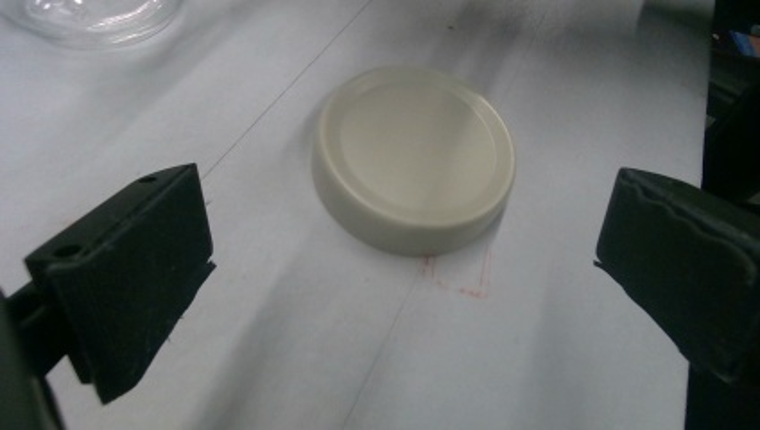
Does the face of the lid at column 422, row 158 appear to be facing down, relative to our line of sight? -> No.
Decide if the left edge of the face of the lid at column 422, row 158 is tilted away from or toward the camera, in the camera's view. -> Toward.
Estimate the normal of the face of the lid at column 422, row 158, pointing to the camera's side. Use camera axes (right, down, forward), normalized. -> (0.17, -0.45, -0.88)
